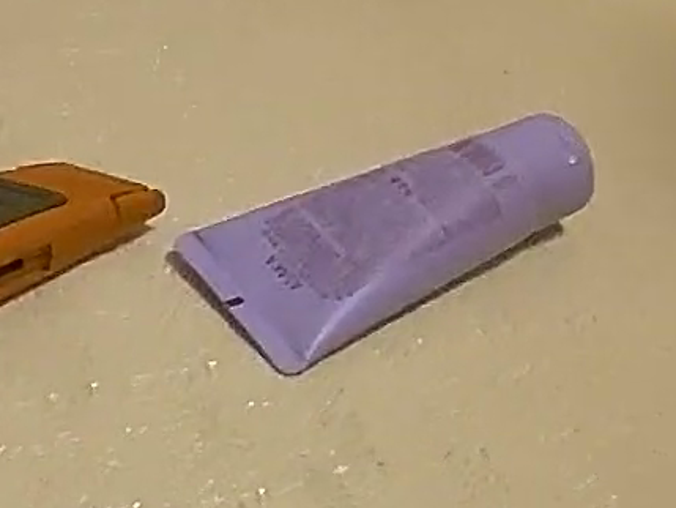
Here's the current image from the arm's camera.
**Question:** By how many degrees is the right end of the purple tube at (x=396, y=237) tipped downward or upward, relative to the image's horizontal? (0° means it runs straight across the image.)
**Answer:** Up by 26°.

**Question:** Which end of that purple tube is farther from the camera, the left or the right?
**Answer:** Right.

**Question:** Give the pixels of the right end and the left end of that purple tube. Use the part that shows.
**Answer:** (x=586, y=145) and (x=207, y=331)

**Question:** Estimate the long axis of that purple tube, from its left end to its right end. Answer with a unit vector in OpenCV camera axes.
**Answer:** (0.80, -0.40, 0.45)

